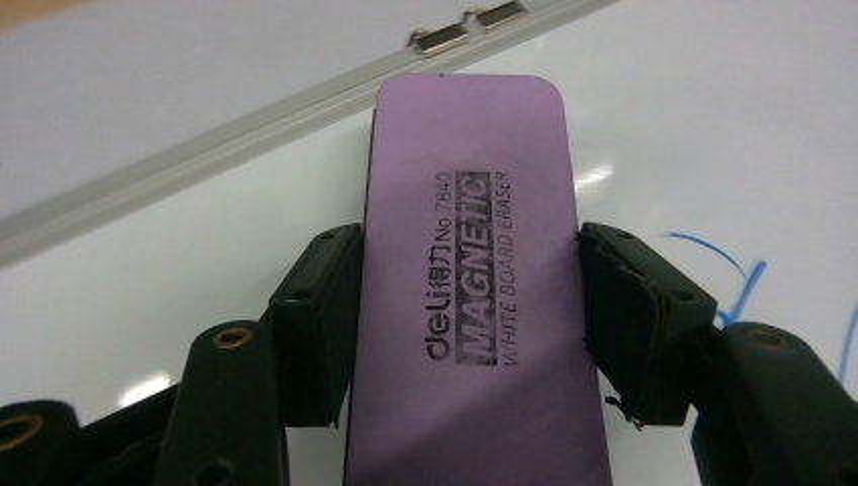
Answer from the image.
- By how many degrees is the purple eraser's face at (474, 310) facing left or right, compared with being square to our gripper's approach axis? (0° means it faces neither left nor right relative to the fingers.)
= Right by 2 deg
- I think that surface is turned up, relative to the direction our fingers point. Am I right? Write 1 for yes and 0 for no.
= 1
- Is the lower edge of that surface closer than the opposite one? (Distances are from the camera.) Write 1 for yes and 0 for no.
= 1
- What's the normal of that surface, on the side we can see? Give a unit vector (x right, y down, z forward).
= x=0.02, y=-0.39, z=-0.92
